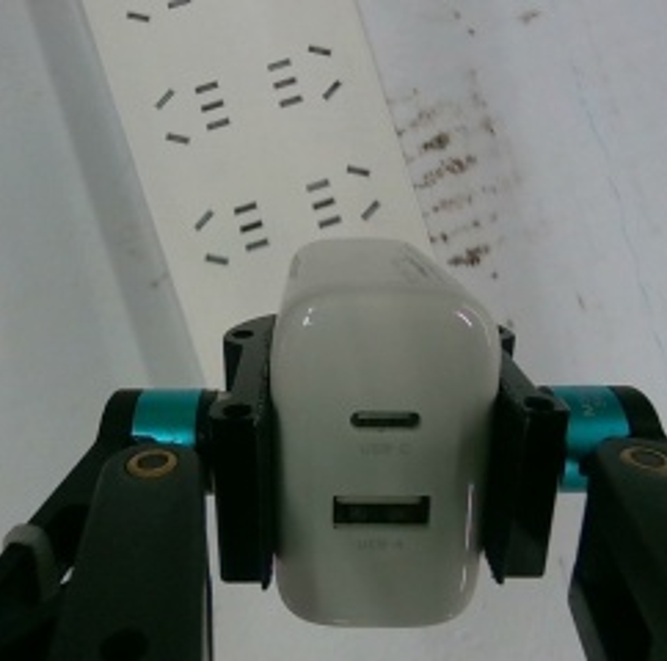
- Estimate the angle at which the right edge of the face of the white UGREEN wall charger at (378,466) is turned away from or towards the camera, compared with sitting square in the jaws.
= 0°
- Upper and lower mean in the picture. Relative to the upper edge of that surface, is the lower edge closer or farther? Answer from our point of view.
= Farther
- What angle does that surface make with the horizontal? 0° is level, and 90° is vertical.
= 13°
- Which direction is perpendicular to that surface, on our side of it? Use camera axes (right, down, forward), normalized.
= (0.06, 0.25, -0.97)
